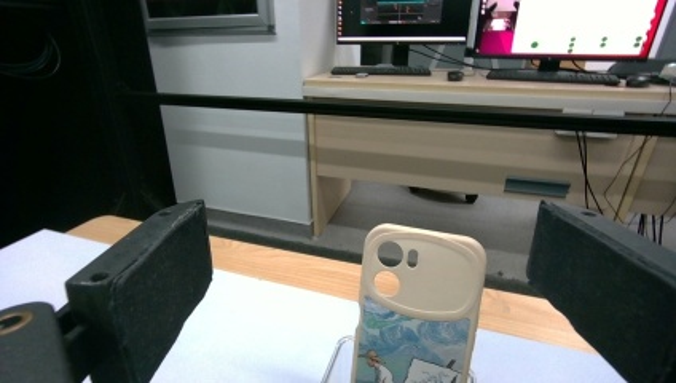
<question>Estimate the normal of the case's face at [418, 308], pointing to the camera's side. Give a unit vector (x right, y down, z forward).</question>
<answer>(-0.33, 0.11, -0.94)</answer>
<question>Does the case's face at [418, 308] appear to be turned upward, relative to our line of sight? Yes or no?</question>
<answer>no</answer>
